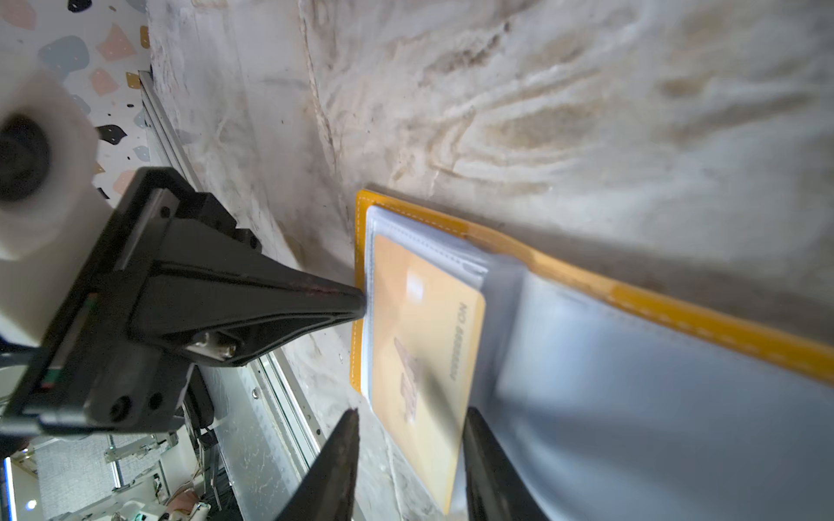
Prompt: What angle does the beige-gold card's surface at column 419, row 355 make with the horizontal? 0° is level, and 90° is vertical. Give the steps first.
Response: Normal (right, down, forward): [-0.76, 0.17, -0.63]
Up: [-0.66, 0.21, -0.72]
Result: 8 degrees

